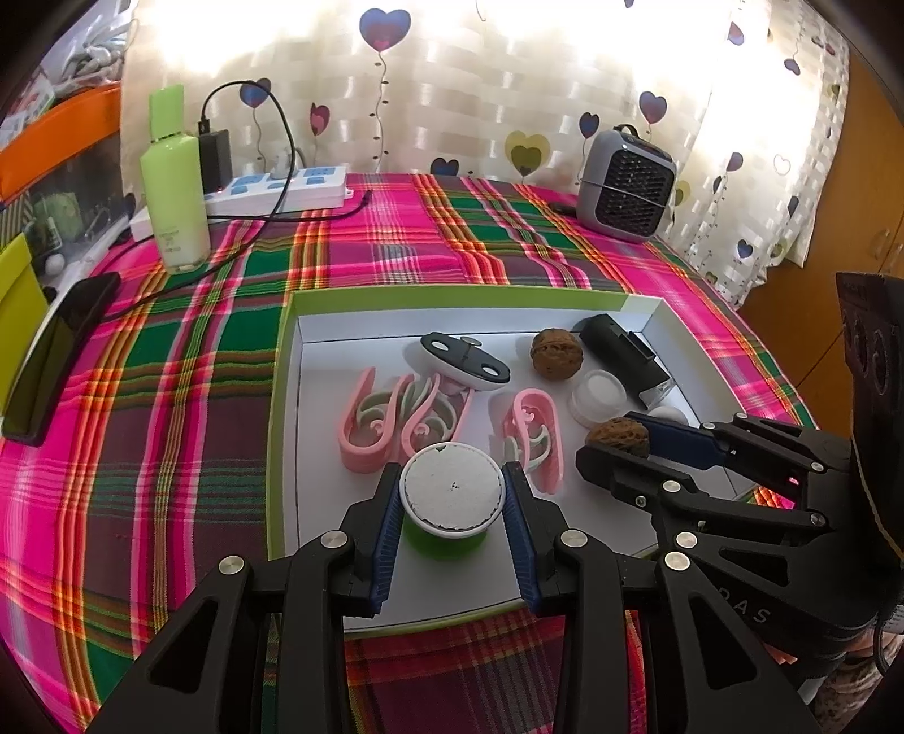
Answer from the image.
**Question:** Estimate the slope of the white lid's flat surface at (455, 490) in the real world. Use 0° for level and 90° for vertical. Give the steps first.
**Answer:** Normal (right, down, forward): x=0.11, y=-0.68, z=-0.72
Up: x=0.16, y=-0.67, z=-0.73
Result: 3 deg

